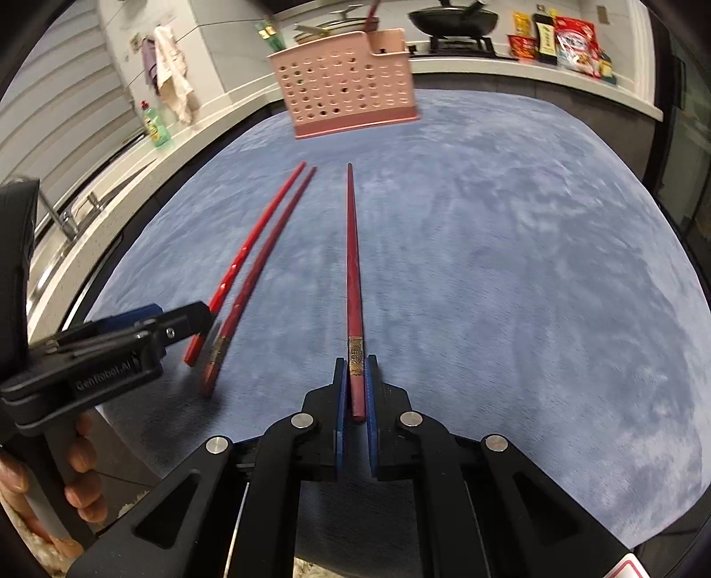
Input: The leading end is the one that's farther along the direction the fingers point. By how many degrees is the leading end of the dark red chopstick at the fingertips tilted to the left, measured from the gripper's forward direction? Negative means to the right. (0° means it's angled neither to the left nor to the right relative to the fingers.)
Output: 2
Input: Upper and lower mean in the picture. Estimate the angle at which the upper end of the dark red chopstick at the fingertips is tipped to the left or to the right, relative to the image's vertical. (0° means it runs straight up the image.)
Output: 2° to the left.
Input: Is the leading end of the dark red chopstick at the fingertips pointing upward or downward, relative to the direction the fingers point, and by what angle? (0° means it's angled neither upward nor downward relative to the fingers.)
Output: 37° upward.
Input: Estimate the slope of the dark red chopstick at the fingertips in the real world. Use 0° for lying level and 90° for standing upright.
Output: 2°.
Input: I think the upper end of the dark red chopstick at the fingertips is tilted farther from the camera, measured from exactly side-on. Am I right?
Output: Yes.
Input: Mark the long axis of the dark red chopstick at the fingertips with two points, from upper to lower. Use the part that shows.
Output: column 350, row 163 and column 357, row 420
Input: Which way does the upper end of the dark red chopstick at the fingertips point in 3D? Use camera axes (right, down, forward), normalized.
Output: [-0.03, -0.76, 0.65]
